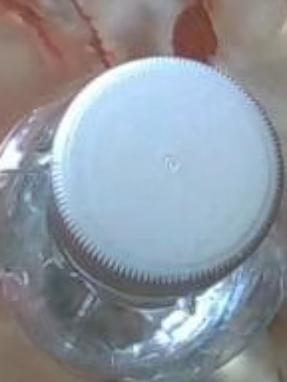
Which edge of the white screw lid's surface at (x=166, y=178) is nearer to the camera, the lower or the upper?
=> The lower edge.
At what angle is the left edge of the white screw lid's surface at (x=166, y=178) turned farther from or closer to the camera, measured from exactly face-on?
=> Closer to the camera by 2°.
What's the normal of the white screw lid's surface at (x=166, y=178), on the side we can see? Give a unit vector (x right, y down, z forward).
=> [0.01, -0.16, -0.99]
